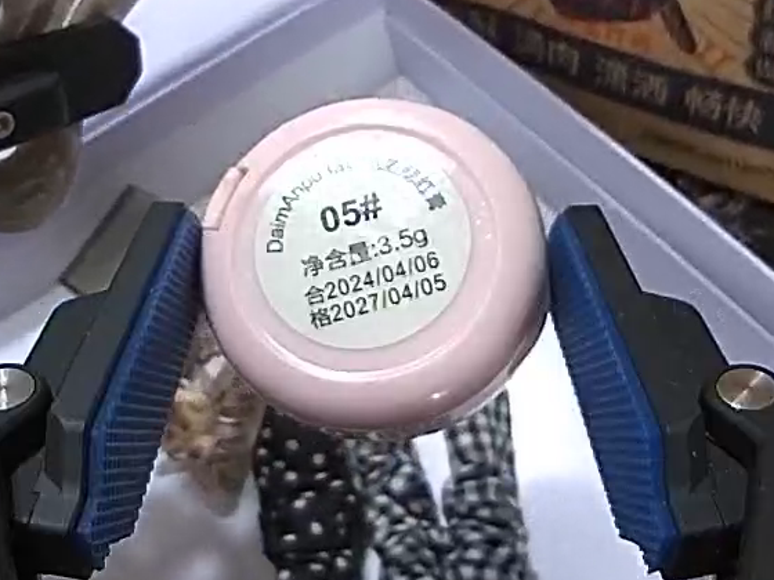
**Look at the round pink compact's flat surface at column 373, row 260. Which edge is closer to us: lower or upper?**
lower

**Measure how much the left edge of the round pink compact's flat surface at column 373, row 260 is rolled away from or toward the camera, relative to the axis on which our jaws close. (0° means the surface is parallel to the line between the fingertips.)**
10° away

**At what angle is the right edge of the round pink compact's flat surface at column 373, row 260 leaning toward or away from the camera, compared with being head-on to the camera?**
11° toward

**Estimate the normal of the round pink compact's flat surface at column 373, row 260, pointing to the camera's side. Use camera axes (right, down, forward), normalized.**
[-0.17, -0.23, -0.96]

